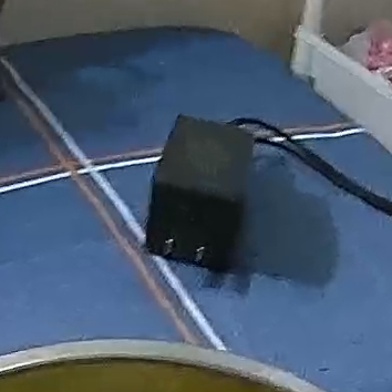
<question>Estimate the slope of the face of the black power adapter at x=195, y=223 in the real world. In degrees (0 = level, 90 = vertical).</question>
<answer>88°</answer>
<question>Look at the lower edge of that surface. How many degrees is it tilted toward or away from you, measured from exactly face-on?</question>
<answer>34° away</answer>
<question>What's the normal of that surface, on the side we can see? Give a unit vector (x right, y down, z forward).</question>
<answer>[-0.12, 0.52, -0.85]</answer>
